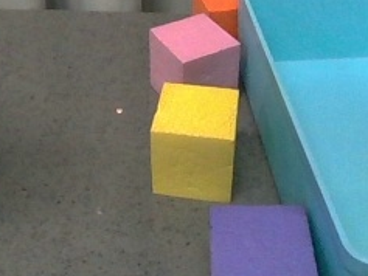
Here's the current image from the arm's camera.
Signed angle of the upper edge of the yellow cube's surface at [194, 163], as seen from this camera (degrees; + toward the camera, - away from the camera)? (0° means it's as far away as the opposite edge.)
44
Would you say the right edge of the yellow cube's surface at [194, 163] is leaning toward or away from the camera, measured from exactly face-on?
toward
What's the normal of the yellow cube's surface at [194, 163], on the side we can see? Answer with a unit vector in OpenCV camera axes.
[-0.15, 0.67, -0.73]
